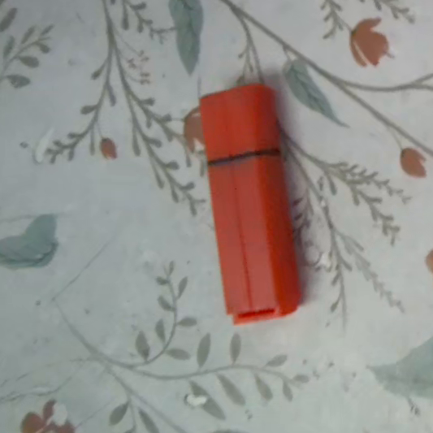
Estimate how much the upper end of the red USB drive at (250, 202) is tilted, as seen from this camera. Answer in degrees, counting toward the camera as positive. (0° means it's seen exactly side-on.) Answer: 0
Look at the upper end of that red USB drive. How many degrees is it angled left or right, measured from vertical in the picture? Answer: left by 6°
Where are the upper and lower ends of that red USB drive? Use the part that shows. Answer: (236, 84) and (263, 321)
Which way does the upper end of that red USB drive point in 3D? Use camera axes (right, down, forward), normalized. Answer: (-0.14, -0.99, -0.01)
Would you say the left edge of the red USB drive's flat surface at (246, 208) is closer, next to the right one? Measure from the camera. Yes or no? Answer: no
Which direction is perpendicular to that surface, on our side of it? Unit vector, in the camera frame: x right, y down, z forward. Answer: (-0.69, 0.10, -0.72)
